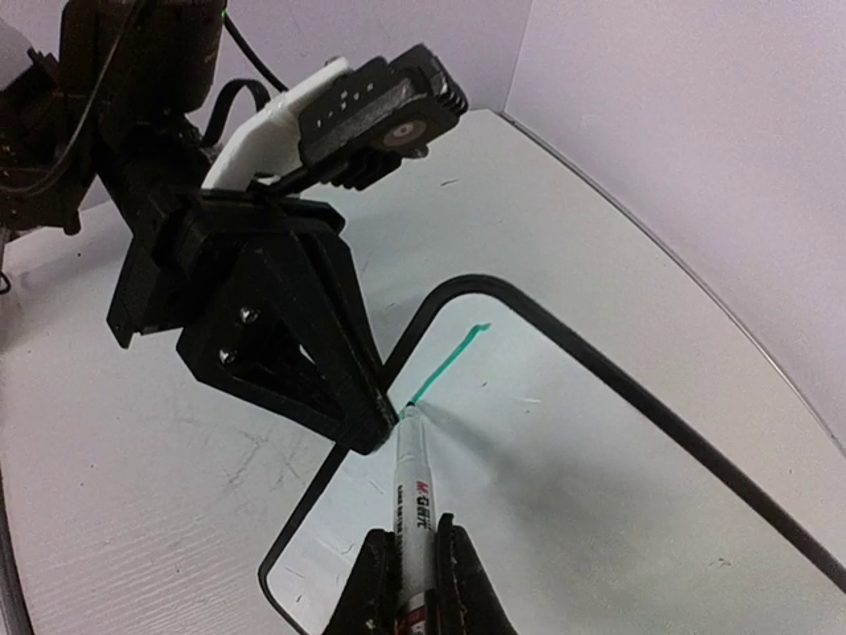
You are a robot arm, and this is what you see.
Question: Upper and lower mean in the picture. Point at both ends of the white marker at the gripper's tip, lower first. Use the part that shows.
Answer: (419, 634) and (410, 404)

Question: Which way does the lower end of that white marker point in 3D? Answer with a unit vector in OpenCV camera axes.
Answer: x=0.04, y=0.31, z=-0.95

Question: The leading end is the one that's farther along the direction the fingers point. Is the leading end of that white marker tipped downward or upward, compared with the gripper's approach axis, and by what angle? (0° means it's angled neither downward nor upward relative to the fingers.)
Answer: down by 8°

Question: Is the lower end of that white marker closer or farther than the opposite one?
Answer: closer

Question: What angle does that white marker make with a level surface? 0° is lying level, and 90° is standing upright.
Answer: 33°

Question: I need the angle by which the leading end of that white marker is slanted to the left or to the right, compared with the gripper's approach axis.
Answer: left by 1°

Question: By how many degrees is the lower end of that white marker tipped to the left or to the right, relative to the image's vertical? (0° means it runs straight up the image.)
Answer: right by 2°

